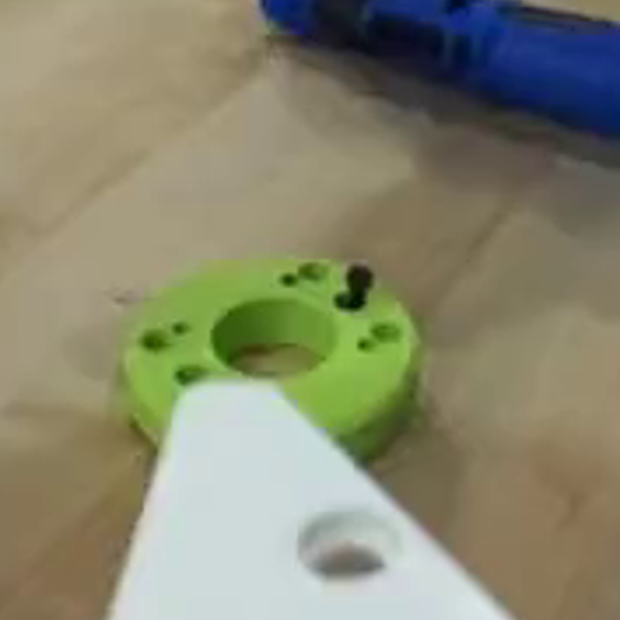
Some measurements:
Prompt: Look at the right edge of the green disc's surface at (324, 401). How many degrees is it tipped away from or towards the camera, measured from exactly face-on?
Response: Towards the camera by 2 deg

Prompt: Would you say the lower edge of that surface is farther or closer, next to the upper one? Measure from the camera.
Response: Closer

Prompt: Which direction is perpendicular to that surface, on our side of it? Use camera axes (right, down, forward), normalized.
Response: (-0.02, -0.77, -0.63)

